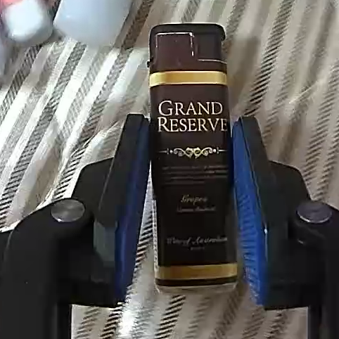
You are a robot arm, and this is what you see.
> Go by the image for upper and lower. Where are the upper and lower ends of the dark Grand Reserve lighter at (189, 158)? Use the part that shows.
(183, 23) and (195, 290)
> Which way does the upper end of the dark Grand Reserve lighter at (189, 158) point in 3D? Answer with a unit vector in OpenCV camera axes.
(-0.03, -0.99, 0.11)
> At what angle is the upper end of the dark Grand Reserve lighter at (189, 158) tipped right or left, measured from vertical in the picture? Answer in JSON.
{"direction": "left", "degrees": 3}
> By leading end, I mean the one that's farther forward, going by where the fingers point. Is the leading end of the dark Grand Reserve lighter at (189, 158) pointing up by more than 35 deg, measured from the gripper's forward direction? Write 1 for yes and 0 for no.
1
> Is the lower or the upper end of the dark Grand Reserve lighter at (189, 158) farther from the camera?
upper
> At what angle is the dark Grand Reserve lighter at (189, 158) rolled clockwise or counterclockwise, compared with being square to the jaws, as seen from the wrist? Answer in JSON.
{"direction": "counterclockwise", "degrees": 3}
